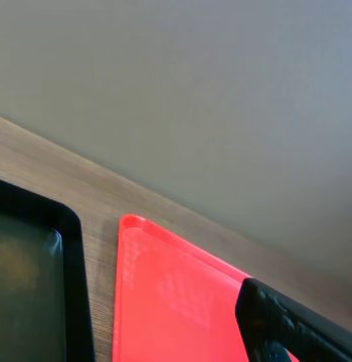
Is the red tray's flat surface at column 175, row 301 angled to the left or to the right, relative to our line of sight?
right
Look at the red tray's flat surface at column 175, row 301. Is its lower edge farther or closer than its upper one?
closer
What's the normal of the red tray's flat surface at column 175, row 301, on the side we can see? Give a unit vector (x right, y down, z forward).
(0.57, -0.76, -0.30)
